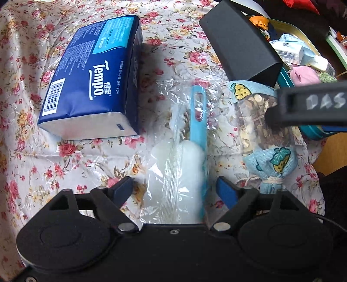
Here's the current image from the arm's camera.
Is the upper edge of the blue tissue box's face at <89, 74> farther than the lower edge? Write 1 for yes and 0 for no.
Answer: 1
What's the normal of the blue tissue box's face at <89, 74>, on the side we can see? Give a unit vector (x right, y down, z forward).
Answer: (0.01, -0.30, -0.96)
